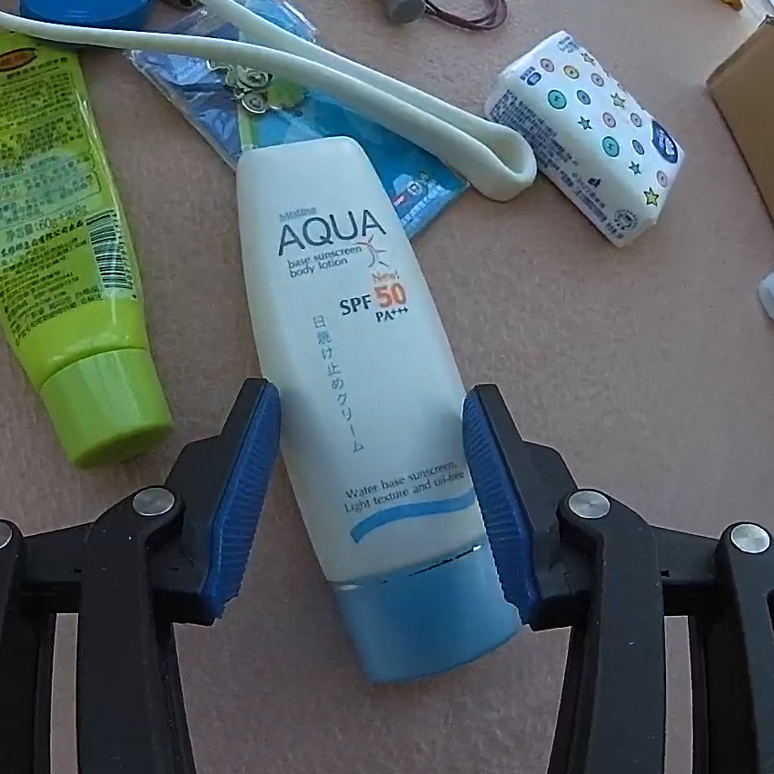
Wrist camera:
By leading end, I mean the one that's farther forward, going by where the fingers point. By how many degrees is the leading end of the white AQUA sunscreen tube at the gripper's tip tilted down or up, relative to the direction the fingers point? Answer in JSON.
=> {"direction": "up", "degrees": 51}
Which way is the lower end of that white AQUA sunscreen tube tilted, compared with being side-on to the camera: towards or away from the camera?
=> Towards
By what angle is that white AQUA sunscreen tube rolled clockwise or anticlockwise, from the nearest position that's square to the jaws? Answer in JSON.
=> {"direction": "anticlockwise", "degrees": 19}
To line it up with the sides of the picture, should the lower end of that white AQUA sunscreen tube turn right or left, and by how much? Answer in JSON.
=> {"turn": "left", "degrees": 16}
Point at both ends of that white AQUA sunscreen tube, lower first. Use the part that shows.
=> (444, 670) and (295, 138)
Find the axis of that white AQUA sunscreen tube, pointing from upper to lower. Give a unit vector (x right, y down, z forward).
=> [0.27, 0.95, -0.14]
